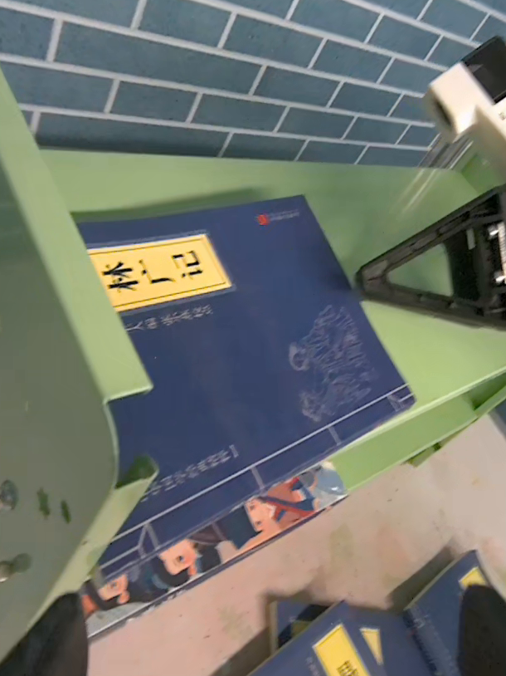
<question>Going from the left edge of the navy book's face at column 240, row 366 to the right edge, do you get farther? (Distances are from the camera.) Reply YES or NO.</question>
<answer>YES</answer>
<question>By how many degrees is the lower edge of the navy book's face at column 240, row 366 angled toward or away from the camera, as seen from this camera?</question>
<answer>Toward by 31 degrees</answer>
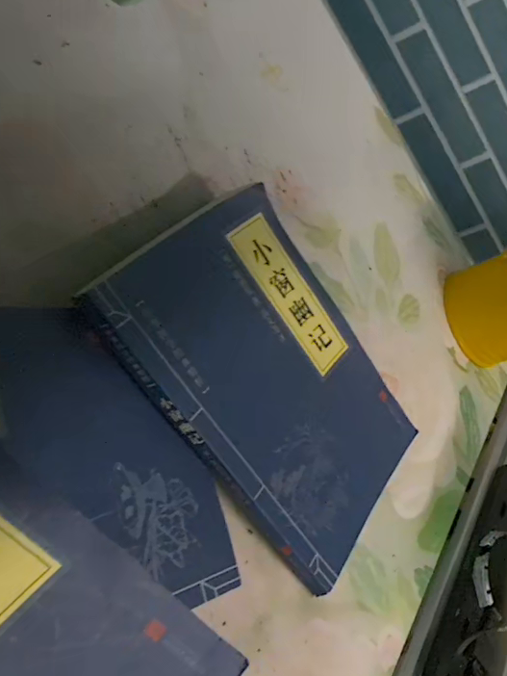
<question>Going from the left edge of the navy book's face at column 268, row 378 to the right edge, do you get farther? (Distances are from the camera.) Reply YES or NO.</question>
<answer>YES</answer>
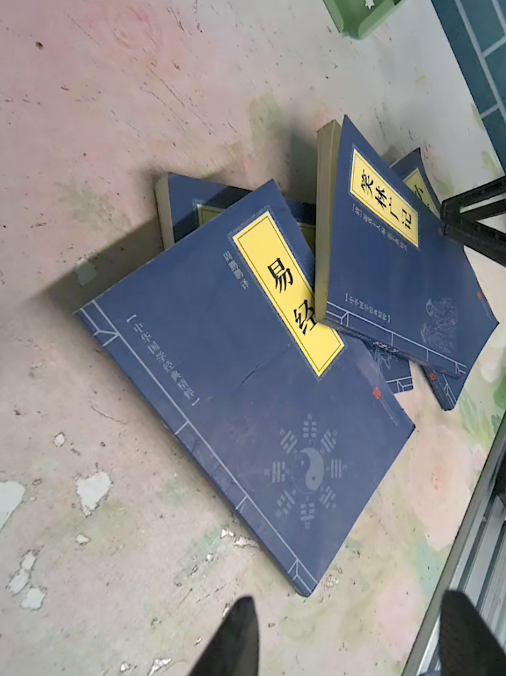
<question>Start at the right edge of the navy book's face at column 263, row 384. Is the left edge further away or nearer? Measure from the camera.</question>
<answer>Nearer</answer>
